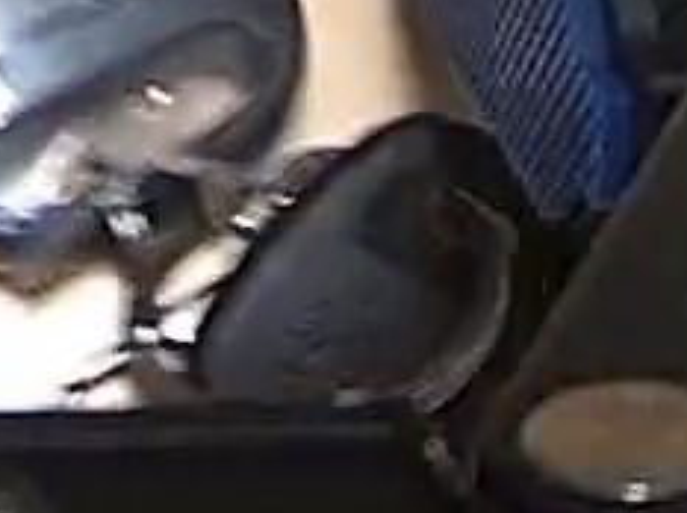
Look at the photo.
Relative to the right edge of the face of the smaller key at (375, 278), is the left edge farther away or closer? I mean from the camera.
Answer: closer
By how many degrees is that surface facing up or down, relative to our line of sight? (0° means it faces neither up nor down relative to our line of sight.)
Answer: 0°
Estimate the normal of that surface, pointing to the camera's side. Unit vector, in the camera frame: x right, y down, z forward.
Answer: [0.51, -0.01, -0.86]
